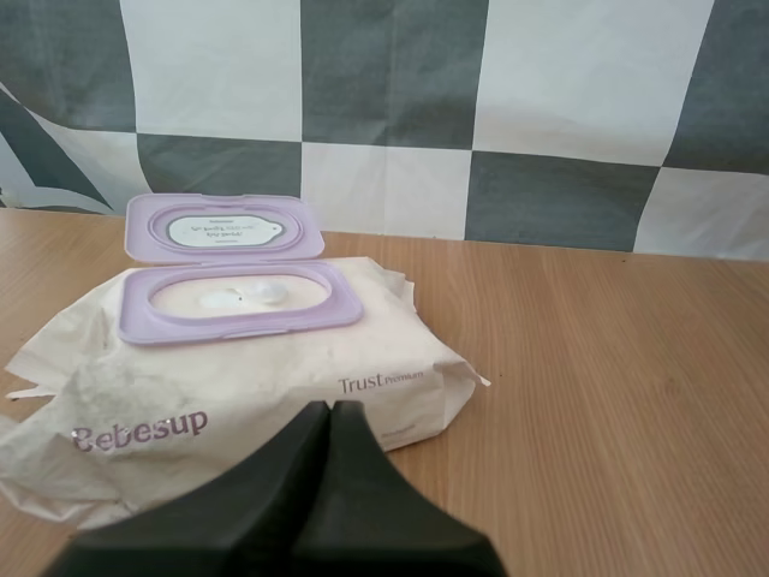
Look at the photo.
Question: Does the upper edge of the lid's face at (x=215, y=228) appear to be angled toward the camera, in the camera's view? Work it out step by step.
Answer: Normal (right, down, forward): (0.24, -0.72, -0.65)
Result: No

